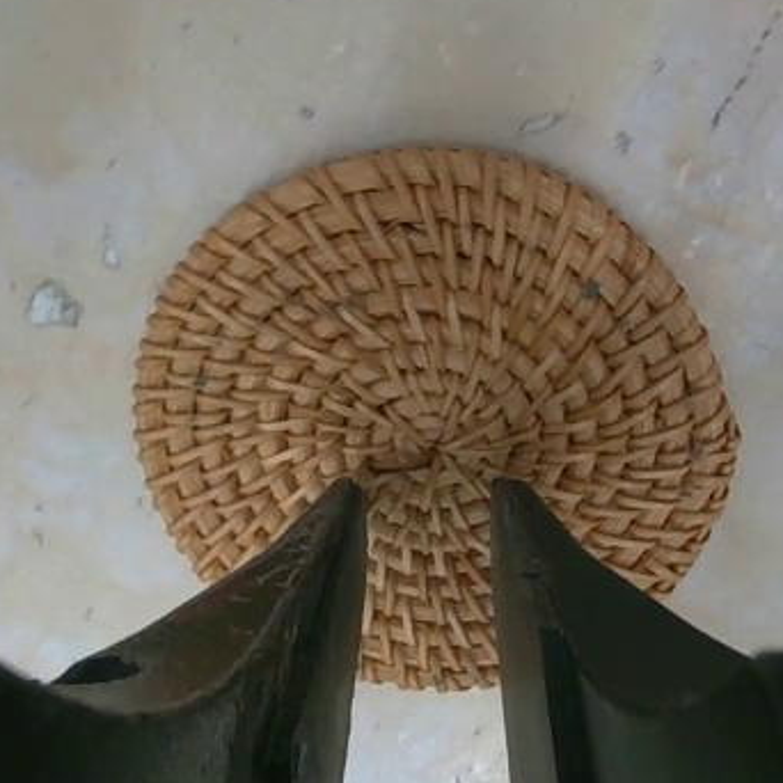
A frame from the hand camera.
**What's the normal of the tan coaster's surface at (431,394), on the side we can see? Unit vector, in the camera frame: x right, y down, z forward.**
(-0.12, 0.35, -0.93)

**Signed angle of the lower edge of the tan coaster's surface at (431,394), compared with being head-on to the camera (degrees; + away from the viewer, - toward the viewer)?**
21

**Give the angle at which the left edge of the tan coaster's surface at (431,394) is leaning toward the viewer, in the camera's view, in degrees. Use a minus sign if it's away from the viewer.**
-5

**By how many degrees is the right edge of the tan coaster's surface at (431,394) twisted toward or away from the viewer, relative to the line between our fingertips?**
4° toward

